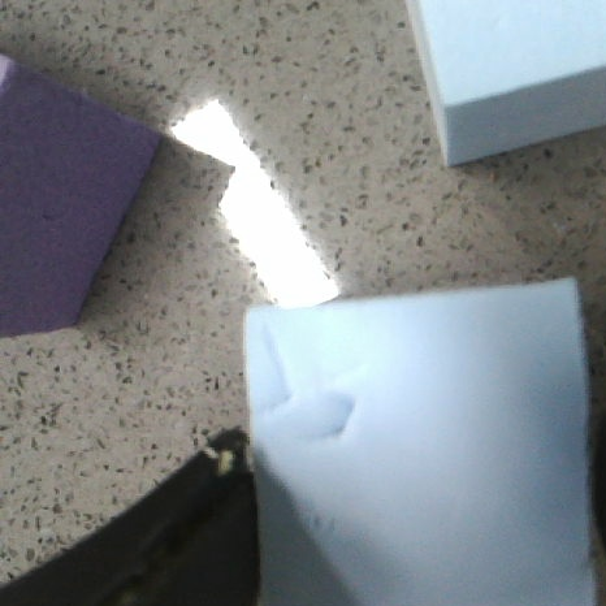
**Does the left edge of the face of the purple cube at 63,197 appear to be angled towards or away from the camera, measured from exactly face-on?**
towards the camera

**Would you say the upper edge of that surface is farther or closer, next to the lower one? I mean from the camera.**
closer

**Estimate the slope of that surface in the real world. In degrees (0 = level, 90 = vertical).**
89°

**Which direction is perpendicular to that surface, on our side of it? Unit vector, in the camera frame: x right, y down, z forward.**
x=0.87, y=0.46, z=-0.19

